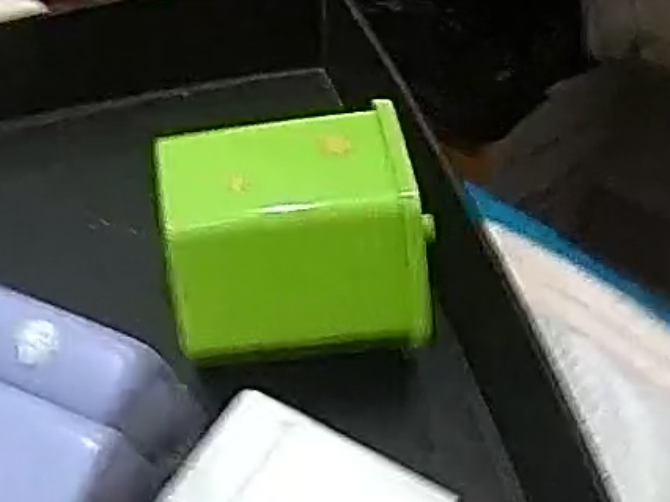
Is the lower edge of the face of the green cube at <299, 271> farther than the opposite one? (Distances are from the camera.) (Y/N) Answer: Y
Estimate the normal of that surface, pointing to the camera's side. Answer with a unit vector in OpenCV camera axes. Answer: (0.05, 0.32, -0.95)
